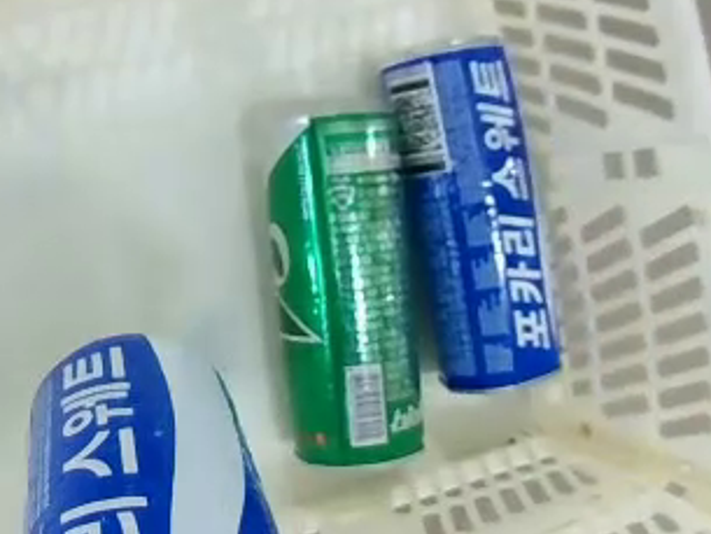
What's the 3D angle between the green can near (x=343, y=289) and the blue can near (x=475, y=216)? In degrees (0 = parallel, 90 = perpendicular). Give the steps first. Ends: upper (x=324, y=116); lower (x=357, y=464)
Axis, lower to upper (right, down, forward): (-0.09, -0.99, -0.10)
Other ends: upper (x=438, y=46); lower (x=502, y=388)
Other axis, lower to upper: (-0.19, -0.98, -0.10)
Result: 6 degrees
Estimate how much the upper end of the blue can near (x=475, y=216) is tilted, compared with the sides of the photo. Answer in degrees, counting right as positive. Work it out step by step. Ends: upper (x=438, y=46); lower (x=502, y=388)
Result: -11
